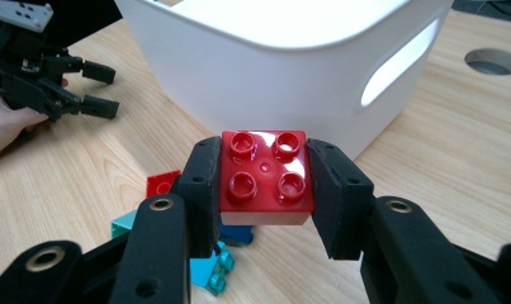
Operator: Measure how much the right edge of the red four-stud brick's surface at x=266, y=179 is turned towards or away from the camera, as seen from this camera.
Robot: away by 5 deg
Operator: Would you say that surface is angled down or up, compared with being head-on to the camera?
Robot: up
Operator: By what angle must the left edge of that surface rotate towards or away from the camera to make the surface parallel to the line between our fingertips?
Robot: turn it towards the camera by 1 deg
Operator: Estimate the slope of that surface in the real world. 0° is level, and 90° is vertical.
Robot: 13 deg
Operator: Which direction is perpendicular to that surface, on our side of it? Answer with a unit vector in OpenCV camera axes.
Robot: x=0.03, y=-0.48, z=-0.87
